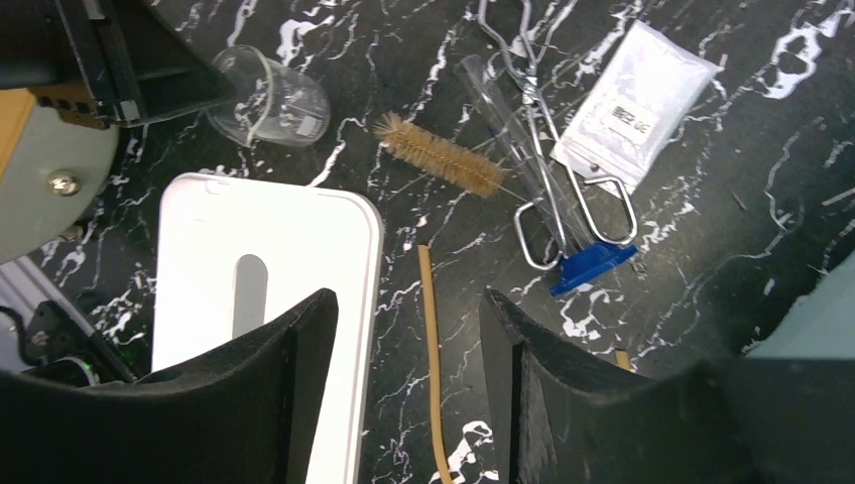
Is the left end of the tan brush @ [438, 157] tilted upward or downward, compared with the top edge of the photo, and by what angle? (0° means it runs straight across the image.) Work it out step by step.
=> Ends: left [374, 127]; right [501, 186]
Result: Up by 25 degrees.
